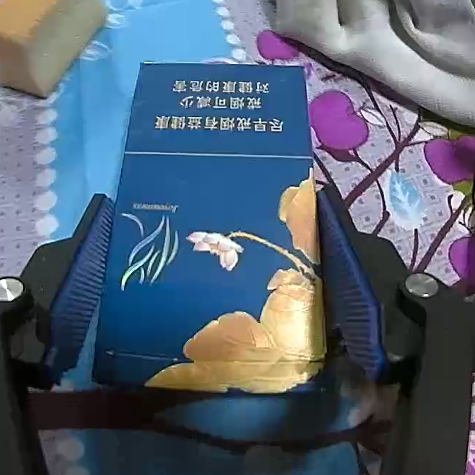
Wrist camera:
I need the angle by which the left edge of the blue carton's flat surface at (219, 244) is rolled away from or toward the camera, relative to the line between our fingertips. Away by 2 degrees
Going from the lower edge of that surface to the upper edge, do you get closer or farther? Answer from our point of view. Farther
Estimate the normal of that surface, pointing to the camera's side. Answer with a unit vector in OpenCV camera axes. x=0.02, y=-0.33, z=-0.94
